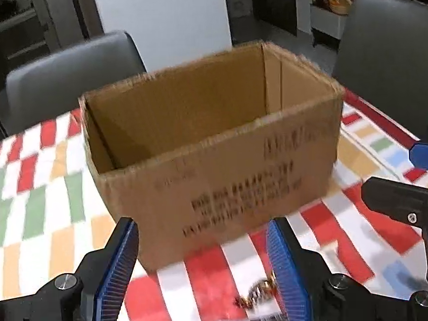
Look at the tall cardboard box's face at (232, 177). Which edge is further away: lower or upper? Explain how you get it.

Normal (right, down, forward): [0.39, 0.61, -0.69]
Result: Lower.

